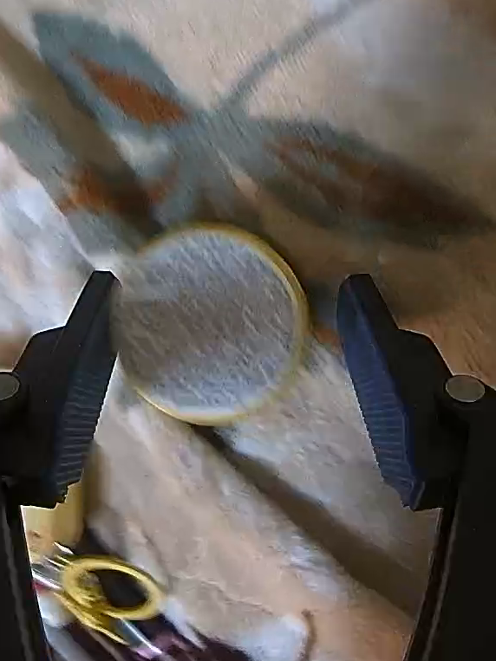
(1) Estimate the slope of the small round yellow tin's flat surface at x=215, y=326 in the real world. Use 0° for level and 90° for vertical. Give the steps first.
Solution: Normal (right, down, forward): x=-0.24, y=-0.01, z=-0.97
Up: x=-0.40, y=0.09, z=-0.91
Result: 12 degrees
